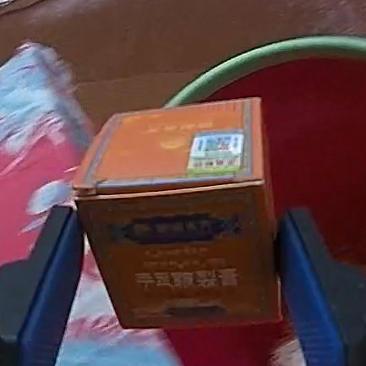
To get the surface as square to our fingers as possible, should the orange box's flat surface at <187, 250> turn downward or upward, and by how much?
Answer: Turn it 8° up.
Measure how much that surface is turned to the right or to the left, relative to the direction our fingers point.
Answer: 7° left.
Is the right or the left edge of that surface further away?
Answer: Left.
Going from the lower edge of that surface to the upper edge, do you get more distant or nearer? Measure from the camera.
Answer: Nearer.
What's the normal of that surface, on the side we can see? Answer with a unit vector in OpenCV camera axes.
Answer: [-0.12, 0.54, -0.83]
